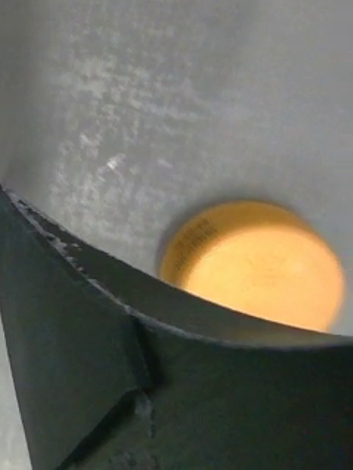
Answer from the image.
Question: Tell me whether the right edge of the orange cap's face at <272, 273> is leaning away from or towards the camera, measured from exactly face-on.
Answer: away

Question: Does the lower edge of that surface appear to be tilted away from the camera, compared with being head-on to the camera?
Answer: yep

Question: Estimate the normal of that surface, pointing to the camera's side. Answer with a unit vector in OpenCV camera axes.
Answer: [0.32, 0.40, -0.86]

